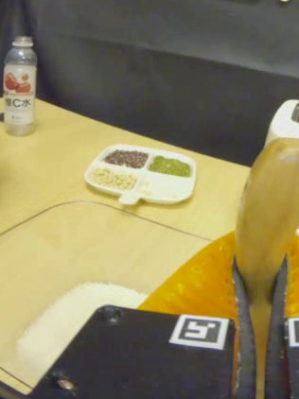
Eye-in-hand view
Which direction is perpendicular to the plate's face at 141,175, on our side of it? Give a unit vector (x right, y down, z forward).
(0.08, -0.82, -0.57)
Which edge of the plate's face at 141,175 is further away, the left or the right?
Right.
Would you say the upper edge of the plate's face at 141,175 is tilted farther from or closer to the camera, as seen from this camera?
Farther.
